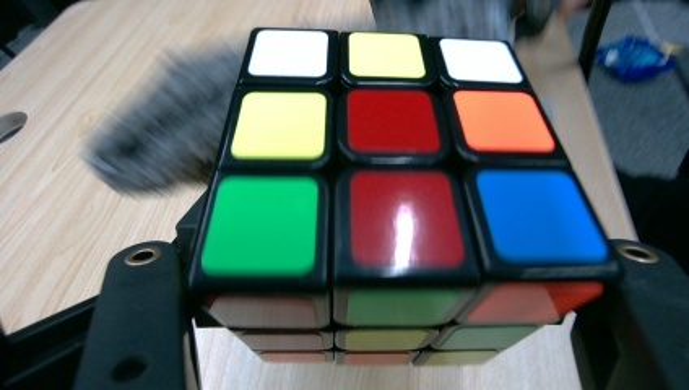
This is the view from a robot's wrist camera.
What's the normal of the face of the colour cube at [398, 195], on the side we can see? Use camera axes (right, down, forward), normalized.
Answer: (-0.01, -0.52, -0.85)
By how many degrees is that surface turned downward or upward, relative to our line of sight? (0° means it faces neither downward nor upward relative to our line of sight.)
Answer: 32 degrees upward
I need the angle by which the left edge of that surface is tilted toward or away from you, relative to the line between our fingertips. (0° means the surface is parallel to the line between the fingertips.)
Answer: 0 degrees
